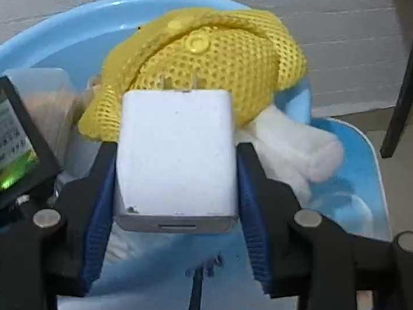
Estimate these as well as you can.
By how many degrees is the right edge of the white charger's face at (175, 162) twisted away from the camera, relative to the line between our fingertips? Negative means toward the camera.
-3
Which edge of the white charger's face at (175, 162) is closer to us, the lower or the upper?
lower
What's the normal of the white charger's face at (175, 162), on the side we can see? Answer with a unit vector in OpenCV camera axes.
x=0.02, y=-0.30, z=-0.95
